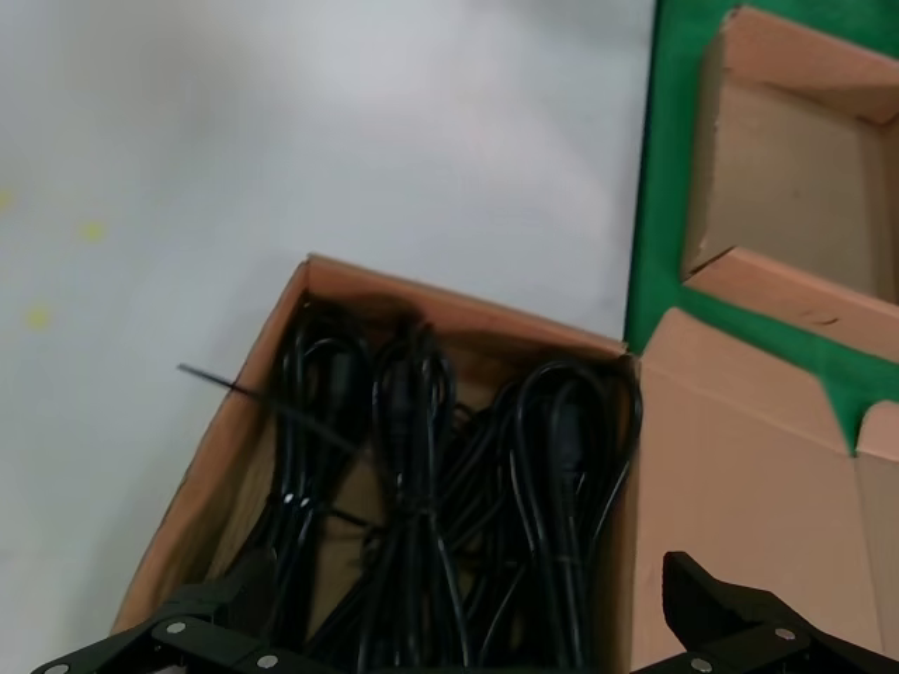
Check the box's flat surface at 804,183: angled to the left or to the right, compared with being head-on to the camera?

To the right.

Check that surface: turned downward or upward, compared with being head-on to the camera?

Upward.

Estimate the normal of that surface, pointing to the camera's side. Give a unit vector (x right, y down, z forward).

[0.17, -0.38, -0.91]

